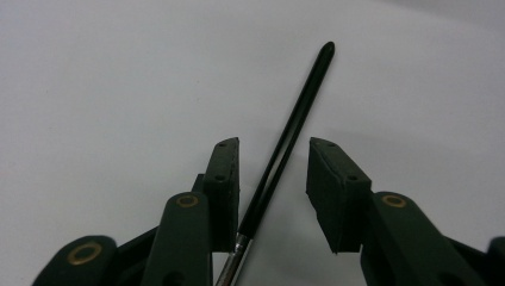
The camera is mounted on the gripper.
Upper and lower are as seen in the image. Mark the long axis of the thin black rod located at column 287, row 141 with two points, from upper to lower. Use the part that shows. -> column 331, row 42 and column 245, row 235
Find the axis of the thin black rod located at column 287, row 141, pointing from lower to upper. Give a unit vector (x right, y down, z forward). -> (0.42, -0.88, 0.21)
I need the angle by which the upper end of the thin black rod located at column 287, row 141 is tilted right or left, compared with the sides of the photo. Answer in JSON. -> {"direction": "right", "degrees": 24}
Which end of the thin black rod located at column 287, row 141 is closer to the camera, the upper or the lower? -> the lower end
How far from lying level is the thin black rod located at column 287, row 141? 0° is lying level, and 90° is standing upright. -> 0°
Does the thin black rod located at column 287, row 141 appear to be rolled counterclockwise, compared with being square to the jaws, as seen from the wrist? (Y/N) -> N
